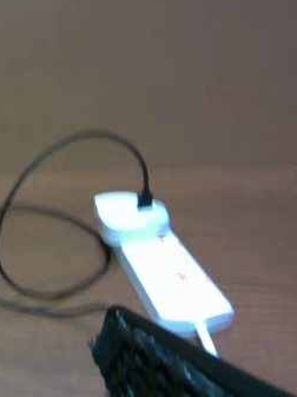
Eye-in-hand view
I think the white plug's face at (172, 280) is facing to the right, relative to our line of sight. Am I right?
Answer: yes
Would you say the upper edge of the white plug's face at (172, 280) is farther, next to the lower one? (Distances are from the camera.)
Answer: yes
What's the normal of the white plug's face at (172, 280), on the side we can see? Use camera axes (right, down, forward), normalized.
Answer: (0.08, -0.83, -0.55)
